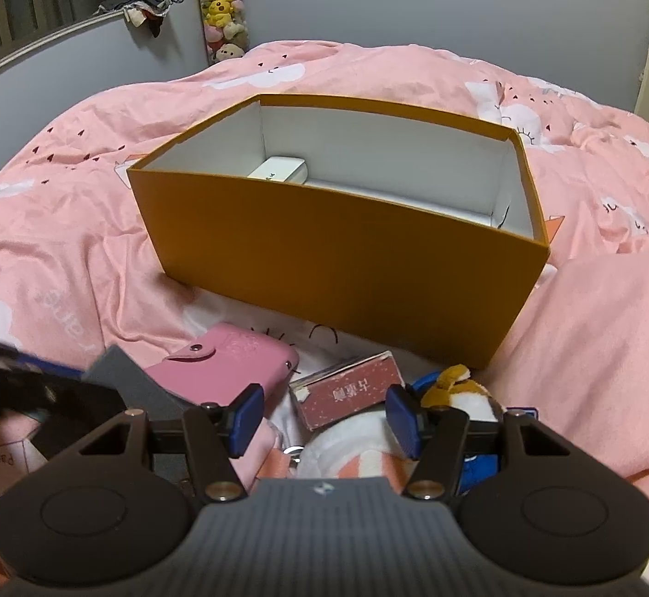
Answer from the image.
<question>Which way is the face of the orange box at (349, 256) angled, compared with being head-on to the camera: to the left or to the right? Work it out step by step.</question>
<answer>Normal (right, down, forward): [-0.37, 0.69, -0.63]
Result: left</answer>
